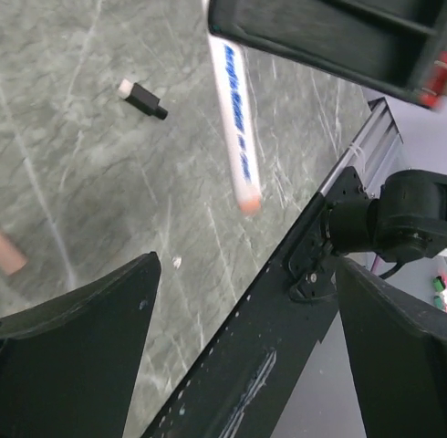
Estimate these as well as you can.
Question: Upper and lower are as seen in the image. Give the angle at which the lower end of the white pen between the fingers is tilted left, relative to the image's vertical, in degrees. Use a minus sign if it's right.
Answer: -8

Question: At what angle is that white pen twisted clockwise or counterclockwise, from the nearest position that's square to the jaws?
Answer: 7° counterclockwise

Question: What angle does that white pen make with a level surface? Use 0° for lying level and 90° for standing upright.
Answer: 20°

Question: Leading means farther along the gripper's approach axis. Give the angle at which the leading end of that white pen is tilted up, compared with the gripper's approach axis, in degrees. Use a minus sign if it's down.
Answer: 69

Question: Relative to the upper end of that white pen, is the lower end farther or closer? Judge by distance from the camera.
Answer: farther

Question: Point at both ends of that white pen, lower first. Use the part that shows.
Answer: (251, 214) and (224, 30)

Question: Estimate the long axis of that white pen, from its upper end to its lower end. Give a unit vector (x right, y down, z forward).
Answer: x=0.17, y=0.87, z=0.46

